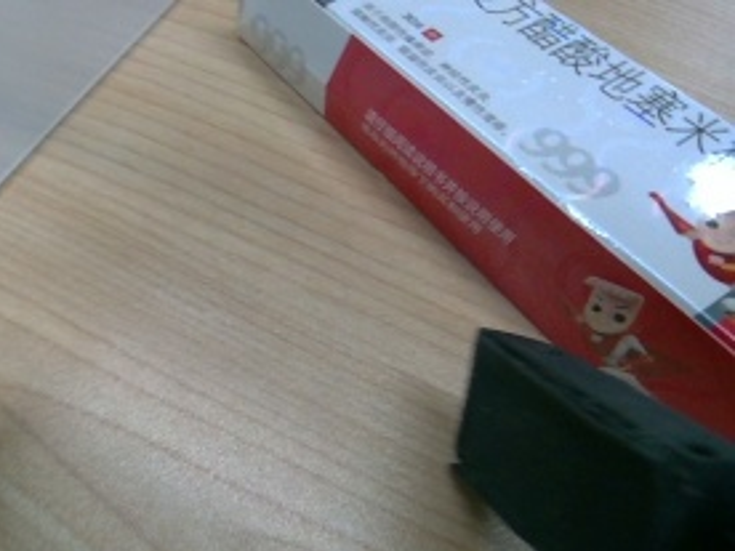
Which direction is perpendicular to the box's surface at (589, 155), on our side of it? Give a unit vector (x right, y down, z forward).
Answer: [0.23, -0.52, -0.82]
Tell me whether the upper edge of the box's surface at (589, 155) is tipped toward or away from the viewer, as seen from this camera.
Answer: Away
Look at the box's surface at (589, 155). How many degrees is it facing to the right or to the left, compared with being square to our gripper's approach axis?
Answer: 5 deg left
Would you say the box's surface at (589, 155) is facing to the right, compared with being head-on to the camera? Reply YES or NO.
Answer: YES
